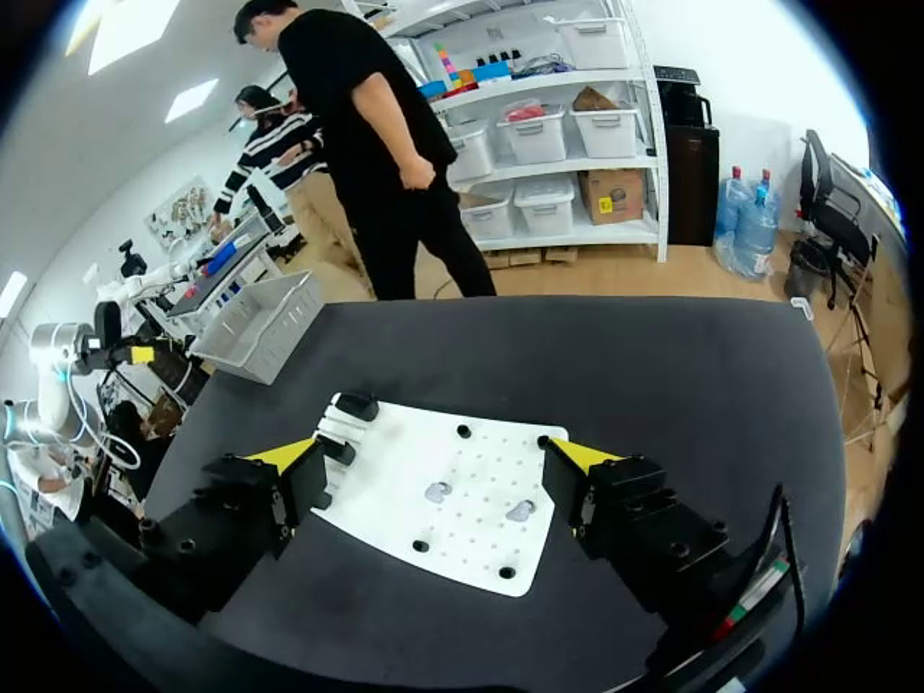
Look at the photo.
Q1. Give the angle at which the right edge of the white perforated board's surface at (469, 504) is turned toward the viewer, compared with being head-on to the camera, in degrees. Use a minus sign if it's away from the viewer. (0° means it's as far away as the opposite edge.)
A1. 17

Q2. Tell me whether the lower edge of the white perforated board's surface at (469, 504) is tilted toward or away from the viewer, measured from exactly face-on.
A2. toward the viewer

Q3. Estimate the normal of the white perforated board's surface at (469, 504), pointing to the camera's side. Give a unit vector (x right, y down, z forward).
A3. x=-0.32, y=-0.62, z=-0.71

